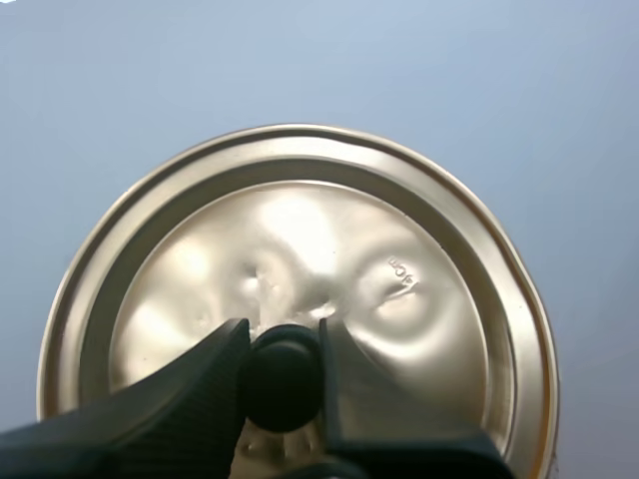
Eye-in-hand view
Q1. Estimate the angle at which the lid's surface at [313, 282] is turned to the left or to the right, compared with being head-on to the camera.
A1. 6° to the left.

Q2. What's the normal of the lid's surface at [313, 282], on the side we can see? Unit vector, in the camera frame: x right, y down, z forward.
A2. x=-0.09, y=-0.13, z=-0.99

